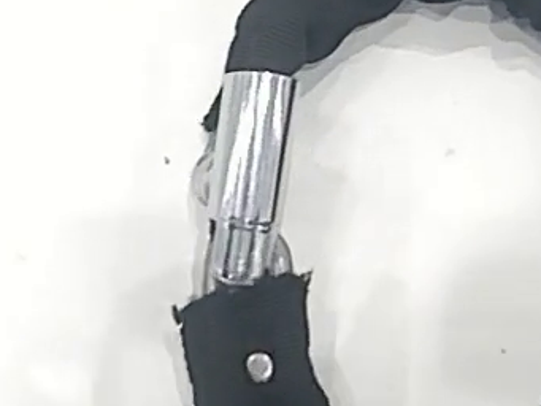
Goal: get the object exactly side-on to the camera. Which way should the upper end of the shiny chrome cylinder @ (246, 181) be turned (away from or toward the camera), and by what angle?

Turn it 14° toward the camera.

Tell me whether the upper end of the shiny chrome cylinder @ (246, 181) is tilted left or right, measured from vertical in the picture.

Right.

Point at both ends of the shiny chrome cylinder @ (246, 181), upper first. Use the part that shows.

(262, 71) and (230, 288)

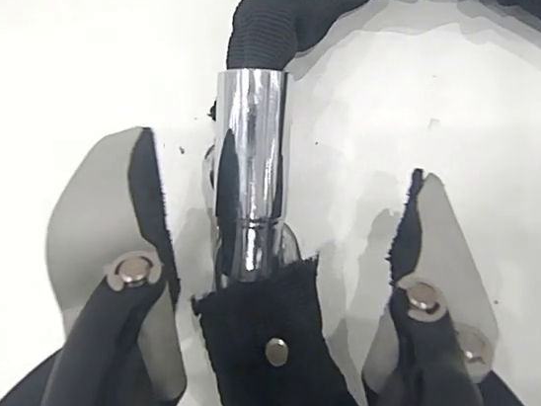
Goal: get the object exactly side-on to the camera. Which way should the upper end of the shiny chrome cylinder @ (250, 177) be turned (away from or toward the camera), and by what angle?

Turn it 10° toward the camera.

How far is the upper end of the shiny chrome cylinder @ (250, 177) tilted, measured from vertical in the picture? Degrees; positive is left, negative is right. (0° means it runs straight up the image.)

0

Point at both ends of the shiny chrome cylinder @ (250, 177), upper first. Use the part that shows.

(251, 69) and (249, 285)

